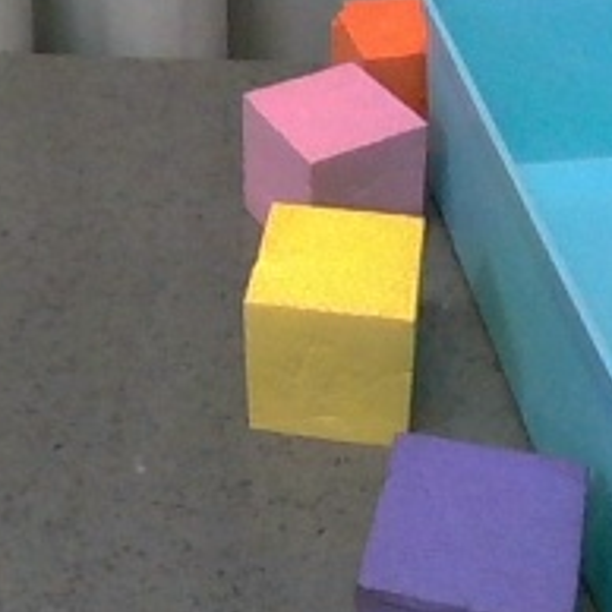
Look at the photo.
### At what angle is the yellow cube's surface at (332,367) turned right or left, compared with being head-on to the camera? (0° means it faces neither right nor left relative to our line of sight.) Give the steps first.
Normal (right, down, forward): (-0.15, 0.68, -0.72)
Result: left by 11 degrees

